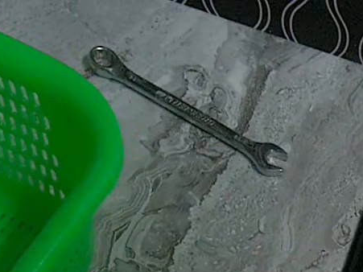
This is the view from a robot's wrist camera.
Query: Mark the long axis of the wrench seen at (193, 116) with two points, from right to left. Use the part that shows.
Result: (284, 169) and (86, 54)
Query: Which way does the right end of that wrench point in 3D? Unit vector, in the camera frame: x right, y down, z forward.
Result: x=0.80, y=0.36, z=-0.49
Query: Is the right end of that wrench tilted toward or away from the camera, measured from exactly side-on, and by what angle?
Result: toward the camera by 29 degrees
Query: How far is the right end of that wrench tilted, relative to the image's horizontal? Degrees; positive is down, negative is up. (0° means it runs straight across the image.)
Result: 30
